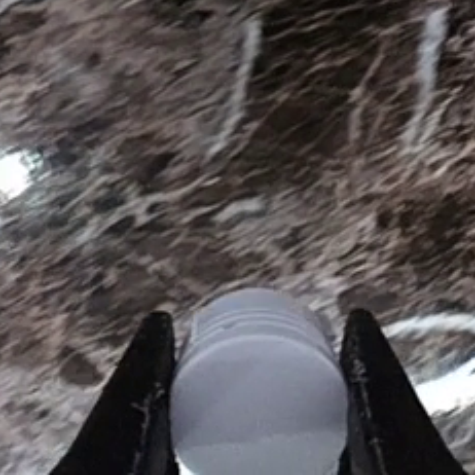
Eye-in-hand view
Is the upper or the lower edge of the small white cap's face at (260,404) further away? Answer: the lower edge
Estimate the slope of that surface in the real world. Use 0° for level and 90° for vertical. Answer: 14 degrees
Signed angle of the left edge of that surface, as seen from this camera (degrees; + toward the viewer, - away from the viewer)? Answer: 3
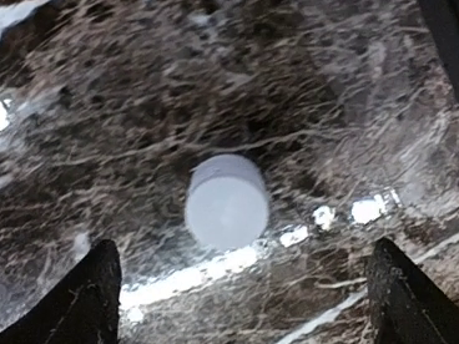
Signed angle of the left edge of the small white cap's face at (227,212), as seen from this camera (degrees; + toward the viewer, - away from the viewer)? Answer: 0
